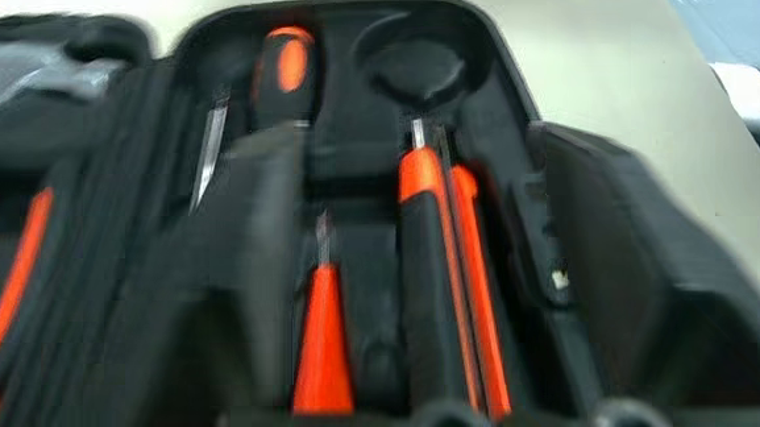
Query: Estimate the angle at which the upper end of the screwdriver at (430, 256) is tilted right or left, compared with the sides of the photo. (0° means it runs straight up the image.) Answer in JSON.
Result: {"direction": "left", "degrees": 7}
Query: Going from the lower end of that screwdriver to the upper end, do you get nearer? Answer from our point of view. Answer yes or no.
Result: no
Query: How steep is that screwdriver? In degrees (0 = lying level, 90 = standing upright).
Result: 1 degree
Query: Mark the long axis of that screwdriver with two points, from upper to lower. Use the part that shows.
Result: (412, 119) and (449, 411)
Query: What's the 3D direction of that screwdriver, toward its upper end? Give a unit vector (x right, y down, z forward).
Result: [-0.05, -0.86, 0.51]
